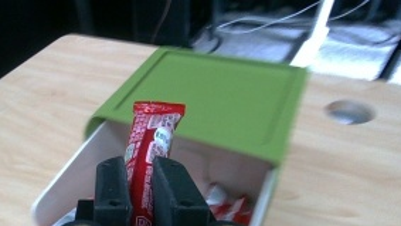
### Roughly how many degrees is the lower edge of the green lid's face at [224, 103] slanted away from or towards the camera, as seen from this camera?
towards by 56 degrees

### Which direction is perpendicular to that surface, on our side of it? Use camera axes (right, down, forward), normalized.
(0.04, -0.81, -0.58)

